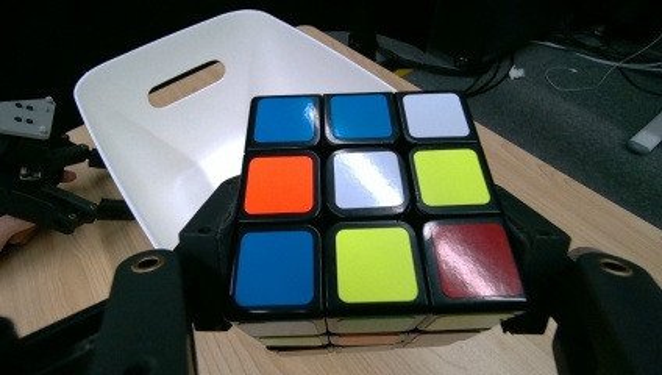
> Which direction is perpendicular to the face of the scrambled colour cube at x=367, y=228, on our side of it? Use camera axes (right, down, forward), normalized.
x=-0.01, y=-0.52, z=-0.85
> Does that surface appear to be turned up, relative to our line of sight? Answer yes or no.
yes
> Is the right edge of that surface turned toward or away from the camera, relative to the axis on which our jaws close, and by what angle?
1 deg toward
